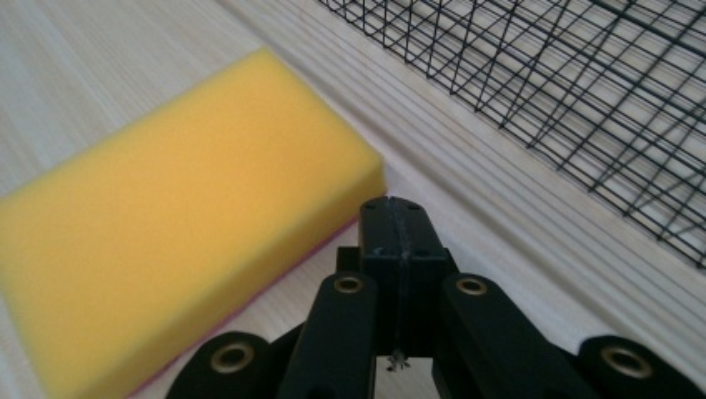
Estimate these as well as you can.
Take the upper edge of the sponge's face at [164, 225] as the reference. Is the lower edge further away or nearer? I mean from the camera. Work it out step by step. Normal (right, down, forward): [-0.05, -0.42, -0.91]
Result: nearer
